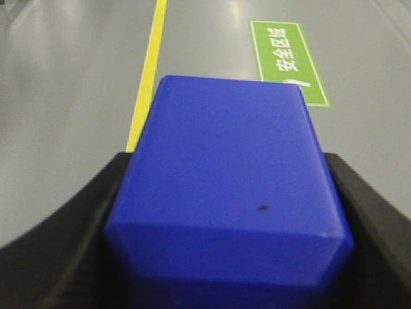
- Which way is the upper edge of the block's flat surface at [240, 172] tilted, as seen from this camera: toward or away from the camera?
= Away from the camera.
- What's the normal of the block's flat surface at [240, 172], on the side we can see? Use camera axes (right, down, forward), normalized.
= [0.04, -0.84, -0.55]
